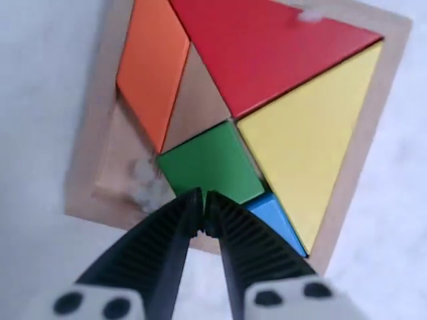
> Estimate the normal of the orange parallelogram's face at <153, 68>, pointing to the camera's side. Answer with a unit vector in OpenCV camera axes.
[-0.01, 0.17, -0.99]
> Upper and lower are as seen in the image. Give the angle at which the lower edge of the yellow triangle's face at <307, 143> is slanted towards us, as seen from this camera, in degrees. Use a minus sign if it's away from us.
-6
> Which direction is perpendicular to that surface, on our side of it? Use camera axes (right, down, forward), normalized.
[0.00, 0.16, -0.99]
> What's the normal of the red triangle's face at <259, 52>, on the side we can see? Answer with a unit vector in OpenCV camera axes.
[-0.01, 0.15, -0.99]
